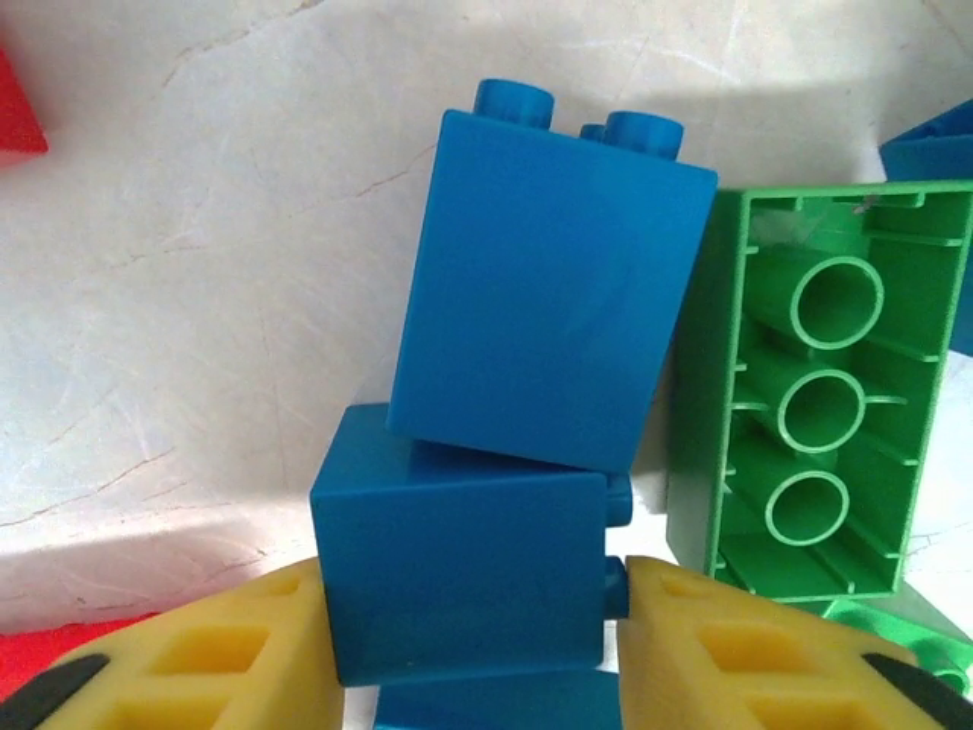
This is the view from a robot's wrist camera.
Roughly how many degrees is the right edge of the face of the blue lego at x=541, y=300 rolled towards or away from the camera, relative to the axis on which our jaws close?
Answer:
2 degrees away
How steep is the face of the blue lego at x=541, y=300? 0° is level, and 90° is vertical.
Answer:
0 degrees
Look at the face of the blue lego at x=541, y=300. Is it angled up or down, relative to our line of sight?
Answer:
down
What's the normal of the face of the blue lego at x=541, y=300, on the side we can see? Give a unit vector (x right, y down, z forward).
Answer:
[0.05, 0.29, -0.95]
